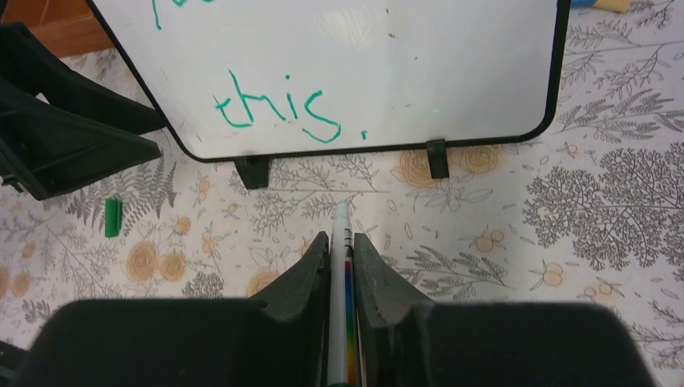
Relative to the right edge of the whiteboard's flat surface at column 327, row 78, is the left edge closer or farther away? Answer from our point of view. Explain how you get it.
Normal (right, down, forward): [-0.26, 0.67, -0.70]
Result: farther away
